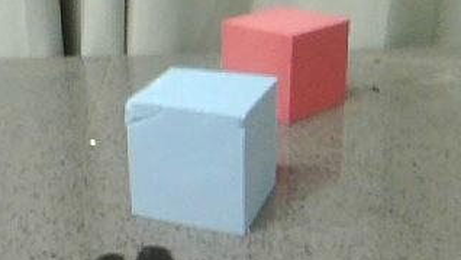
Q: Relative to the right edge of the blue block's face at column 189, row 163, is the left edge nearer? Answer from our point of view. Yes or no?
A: No
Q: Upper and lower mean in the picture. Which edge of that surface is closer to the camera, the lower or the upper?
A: Upper
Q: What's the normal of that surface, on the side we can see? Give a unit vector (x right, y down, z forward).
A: [-0.32, 0.33, -0.89]
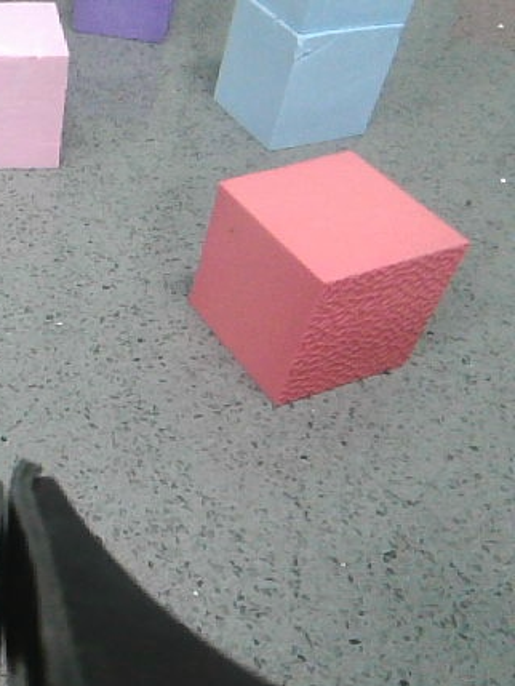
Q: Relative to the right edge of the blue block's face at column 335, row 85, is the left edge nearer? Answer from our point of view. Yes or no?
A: Yes
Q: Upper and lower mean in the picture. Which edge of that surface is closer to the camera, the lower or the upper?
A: Upper
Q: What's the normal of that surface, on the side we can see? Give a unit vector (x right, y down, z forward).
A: [0.50, 0.67, -0.54]
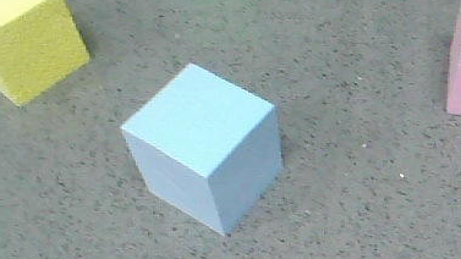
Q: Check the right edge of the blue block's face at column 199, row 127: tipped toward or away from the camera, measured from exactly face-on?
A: Toward
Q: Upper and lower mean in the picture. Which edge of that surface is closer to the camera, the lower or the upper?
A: Lower
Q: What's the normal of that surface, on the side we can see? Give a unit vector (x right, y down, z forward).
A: [-0.13, -0.64, -0.76]
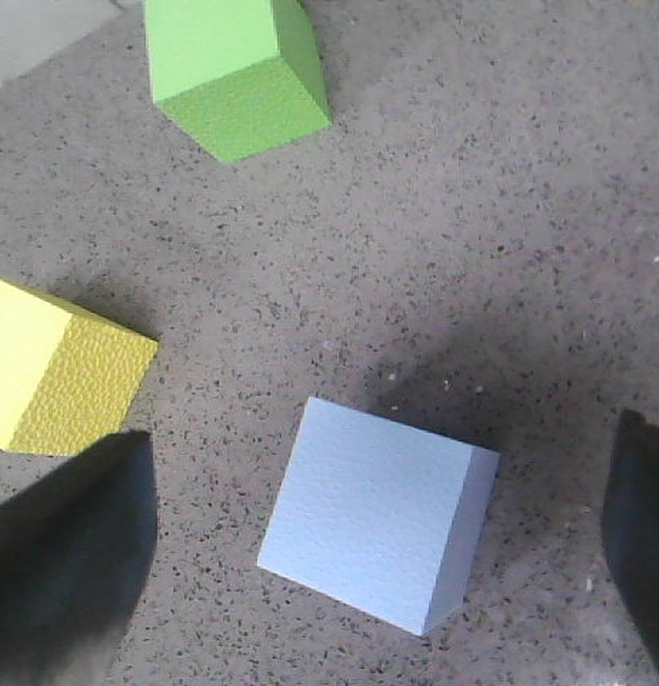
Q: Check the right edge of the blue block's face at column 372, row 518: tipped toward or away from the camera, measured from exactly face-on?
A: Toward
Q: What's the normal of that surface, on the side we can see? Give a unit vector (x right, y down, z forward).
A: [-0.37, -0.21, -0.90]
